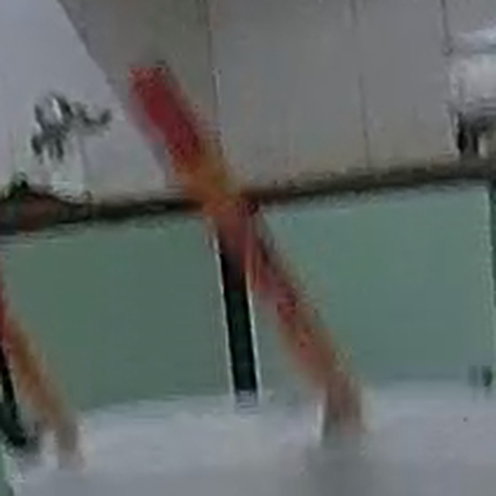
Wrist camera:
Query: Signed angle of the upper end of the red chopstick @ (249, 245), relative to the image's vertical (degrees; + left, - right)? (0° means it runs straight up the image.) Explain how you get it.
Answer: Ends: upper (135, 69); lower (361, 426)
Result: 32
